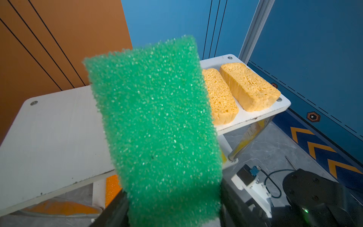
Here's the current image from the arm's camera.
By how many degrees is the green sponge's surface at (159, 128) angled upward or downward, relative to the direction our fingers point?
Up by 28°
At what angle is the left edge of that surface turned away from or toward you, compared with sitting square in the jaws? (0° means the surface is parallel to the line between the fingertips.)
Toward by 9°
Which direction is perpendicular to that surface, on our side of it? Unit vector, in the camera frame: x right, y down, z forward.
[0.20, -0.01, -0.98]
